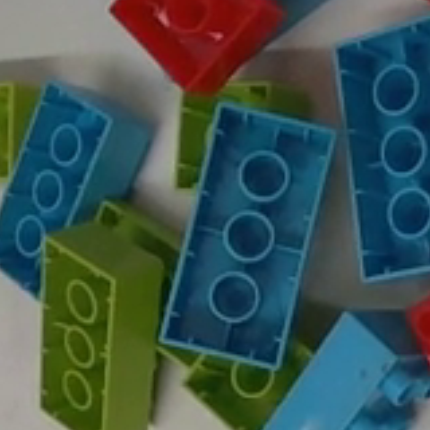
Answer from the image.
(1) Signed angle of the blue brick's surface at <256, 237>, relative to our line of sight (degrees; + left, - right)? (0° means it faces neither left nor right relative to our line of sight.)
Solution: 14
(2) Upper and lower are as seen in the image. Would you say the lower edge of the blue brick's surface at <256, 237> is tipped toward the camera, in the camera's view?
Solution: yes
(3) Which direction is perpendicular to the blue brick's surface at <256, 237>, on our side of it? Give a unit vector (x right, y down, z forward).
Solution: x=-0.28, y=-0.18, z=-0.94
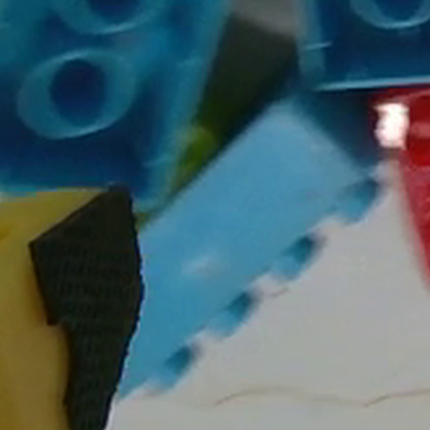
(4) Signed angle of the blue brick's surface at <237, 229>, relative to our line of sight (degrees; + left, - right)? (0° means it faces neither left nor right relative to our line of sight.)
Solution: 16
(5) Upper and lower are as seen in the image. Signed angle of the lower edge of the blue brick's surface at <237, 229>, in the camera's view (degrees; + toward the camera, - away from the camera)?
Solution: -33
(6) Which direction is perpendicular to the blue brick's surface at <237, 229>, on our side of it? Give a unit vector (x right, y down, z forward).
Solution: x=-0.25, y=0.51, z=-0.82
